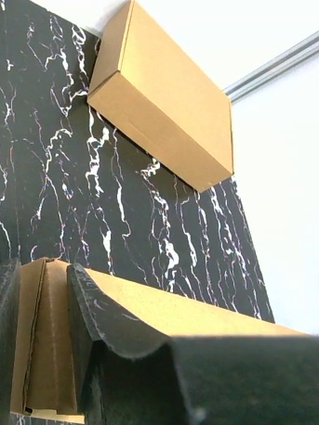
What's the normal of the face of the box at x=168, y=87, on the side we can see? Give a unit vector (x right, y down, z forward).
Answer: (0.77, -0.32, -0.55)
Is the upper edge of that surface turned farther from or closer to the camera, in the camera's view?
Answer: Farther.
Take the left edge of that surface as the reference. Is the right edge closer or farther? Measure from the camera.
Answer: Farther.
